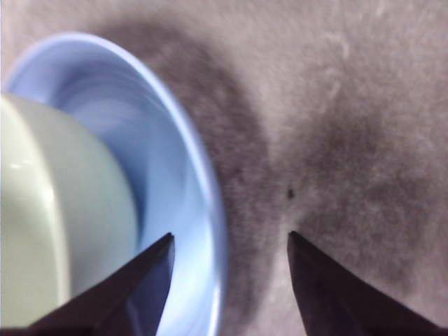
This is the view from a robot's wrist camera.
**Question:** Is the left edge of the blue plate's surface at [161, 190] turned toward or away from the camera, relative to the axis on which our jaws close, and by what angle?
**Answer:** Away by 33 deg.

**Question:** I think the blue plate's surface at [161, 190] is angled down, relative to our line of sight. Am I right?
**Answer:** Yes.

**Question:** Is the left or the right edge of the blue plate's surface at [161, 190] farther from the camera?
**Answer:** Left.

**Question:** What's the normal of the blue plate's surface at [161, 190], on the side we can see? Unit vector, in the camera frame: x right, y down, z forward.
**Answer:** x=-0.56, y=0.14, z=-0.82

